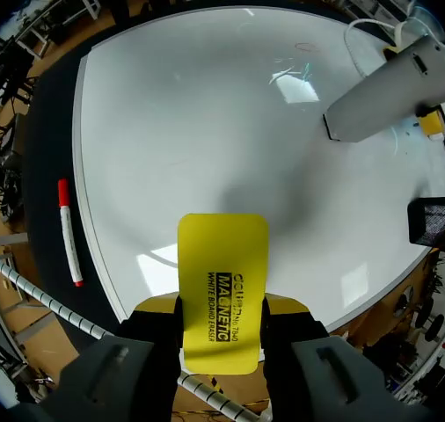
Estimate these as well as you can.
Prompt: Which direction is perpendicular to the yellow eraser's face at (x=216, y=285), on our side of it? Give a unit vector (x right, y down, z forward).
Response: [-0.02, -0.10, -0.99]

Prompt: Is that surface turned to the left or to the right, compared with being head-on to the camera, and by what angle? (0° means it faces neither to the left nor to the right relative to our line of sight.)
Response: to the left by 3°

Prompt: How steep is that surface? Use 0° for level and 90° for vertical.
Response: 6°

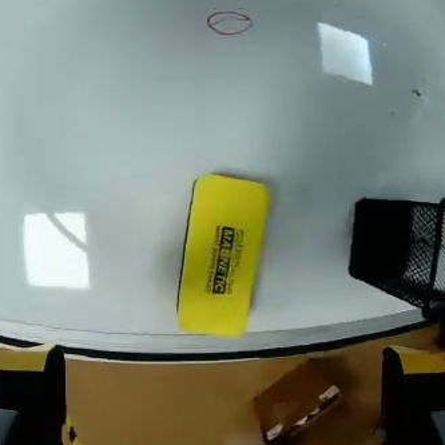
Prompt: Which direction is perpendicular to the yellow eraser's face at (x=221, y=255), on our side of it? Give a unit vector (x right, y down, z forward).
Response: [0.15, 0.09, -0.98]

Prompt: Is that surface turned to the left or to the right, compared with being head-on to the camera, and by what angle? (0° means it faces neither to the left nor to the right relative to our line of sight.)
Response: to the right by 8°

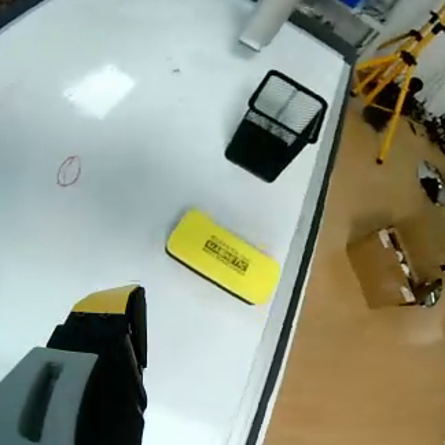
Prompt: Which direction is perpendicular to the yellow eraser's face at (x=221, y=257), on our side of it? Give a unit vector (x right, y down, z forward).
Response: [0.23, -0.31, -0.92]

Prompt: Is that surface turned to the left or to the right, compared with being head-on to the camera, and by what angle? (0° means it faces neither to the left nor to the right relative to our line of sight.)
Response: to the right by 13°

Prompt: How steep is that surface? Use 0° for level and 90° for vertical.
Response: 2°

